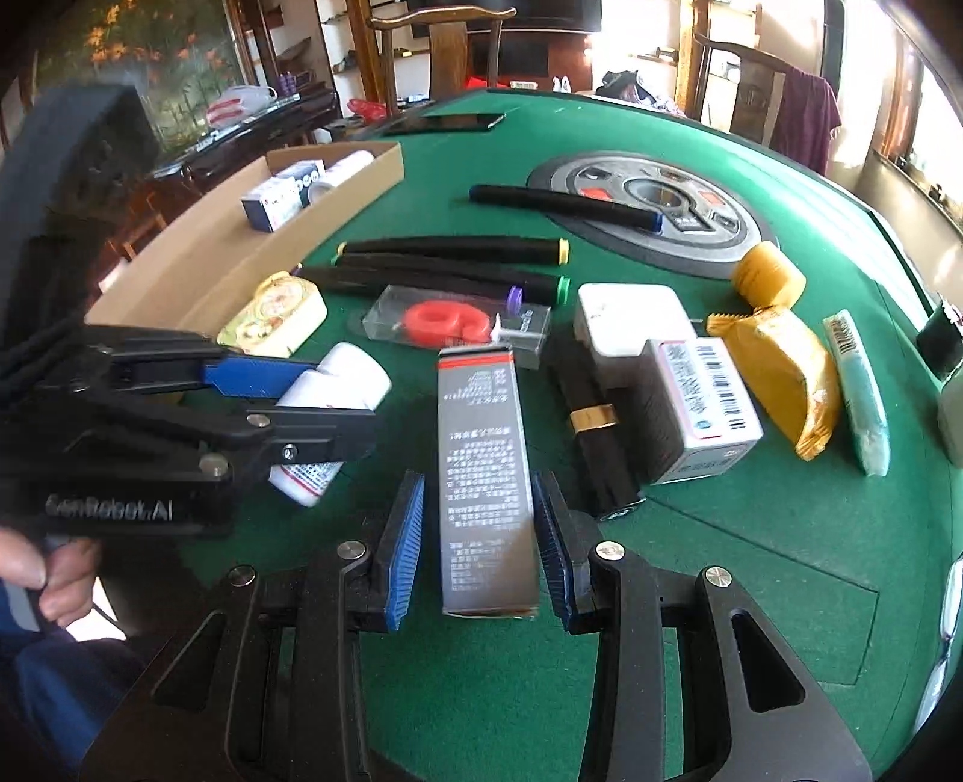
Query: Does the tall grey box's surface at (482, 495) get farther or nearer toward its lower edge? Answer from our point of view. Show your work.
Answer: Normal (right, down, forward): [-0.06, -0.57, -0.82]
Result: Nearer.
